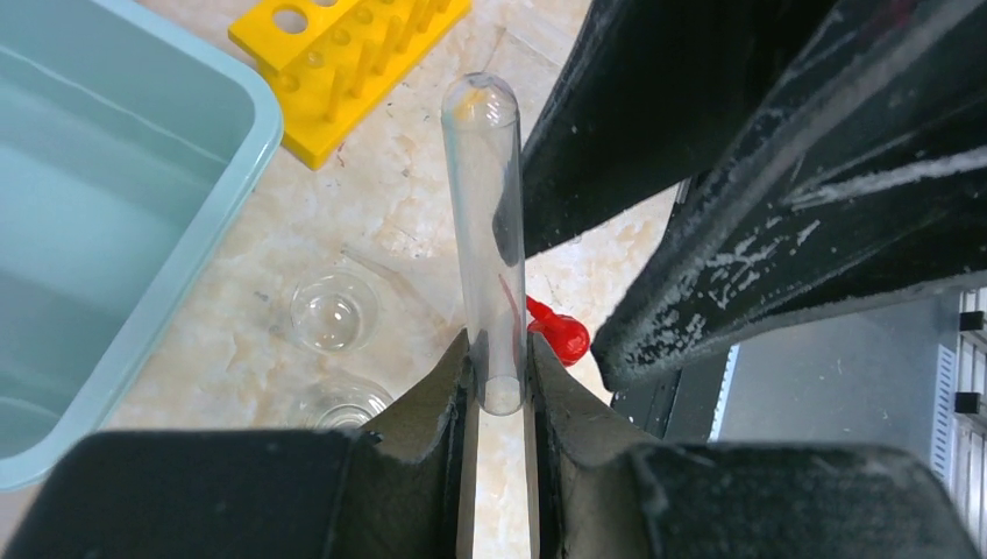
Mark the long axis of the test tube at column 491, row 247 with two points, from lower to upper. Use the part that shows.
column 506, row 415 and column 476, row 72
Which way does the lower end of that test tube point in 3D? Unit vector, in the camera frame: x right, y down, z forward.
[0.07, 0.77, 0.64]
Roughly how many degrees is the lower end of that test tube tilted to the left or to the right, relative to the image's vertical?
5 degrees to the right
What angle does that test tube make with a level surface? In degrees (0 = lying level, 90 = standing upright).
45 degrees
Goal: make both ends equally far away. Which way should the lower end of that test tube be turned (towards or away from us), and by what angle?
Turn it 41 degrees towards us
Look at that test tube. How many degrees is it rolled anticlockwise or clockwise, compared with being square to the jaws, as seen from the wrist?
3 degrees anticlockwise
